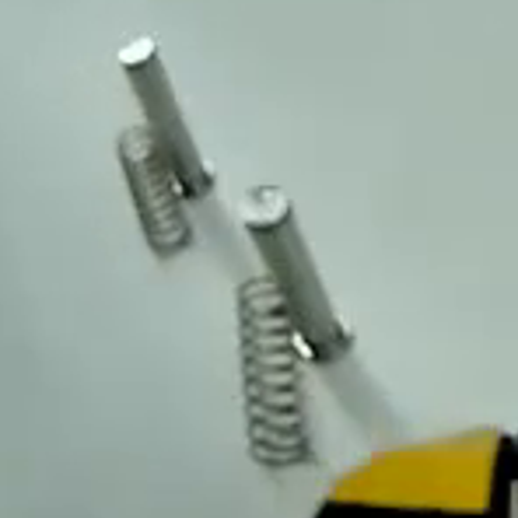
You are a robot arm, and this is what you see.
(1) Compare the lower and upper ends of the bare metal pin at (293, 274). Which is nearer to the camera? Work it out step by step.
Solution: Ends: lower (333, 359); upper (256, 187)
Axis, upper to lower (right, down, forward): [0.29, 0.60, 0.74]
Result: upper
